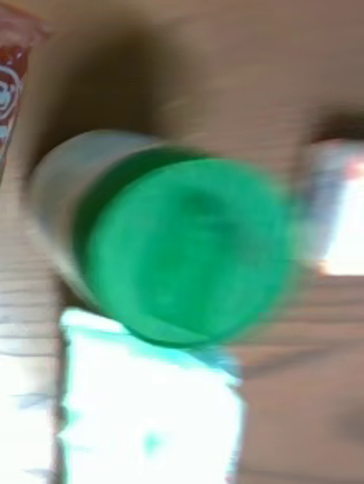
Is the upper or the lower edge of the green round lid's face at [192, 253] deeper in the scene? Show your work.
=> Normal (right, down, forward): (0.45, 0.27, -0.85)
Result: The lower edge.
